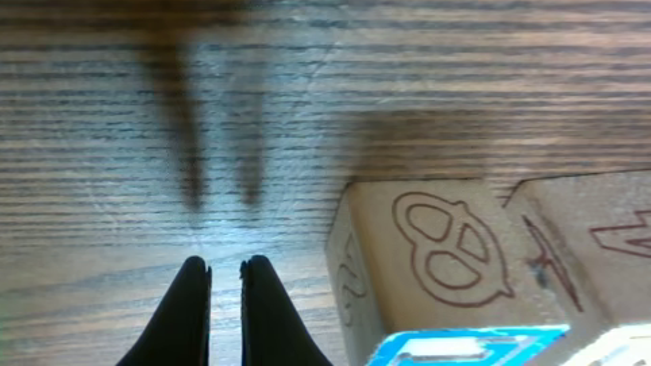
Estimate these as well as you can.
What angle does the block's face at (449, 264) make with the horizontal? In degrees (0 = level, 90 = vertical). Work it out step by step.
Normal (right, down, forward): x=0.18, y=-0.54, z=-0.82
Up: x=0.18, y=0.78, z=-0.60
Result: 84 degrees

